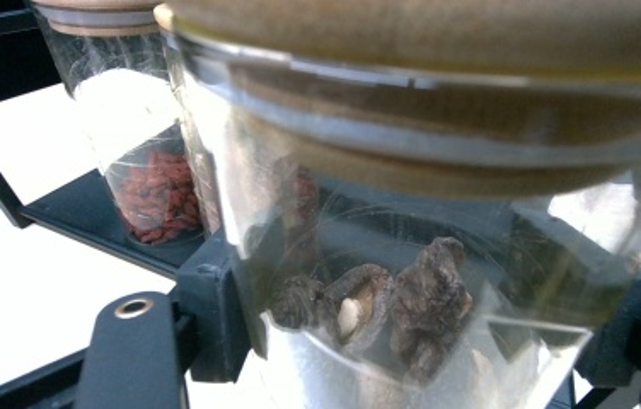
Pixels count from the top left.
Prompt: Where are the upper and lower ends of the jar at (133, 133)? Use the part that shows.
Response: (85, 0) and (172, 243)

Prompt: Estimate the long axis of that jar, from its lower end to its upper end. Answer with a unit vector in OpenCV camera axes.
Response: (-0.03, -0.81, -0.59)

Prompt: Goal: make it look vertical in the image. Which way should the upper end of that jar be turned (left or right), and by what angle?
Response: turn it right by 20°

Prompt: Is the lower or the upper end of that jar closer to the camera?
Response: upper

